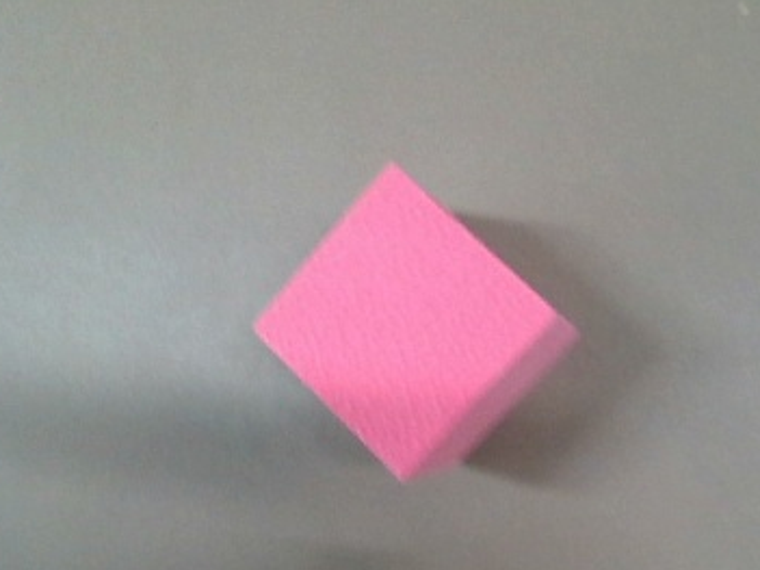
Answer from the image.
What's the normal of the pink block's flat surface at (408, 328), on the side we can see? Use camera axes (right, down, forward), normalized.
[-0.36, -0.17, -0.92]
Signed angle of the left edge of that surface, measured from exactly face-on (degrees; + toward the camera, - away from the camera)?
-19
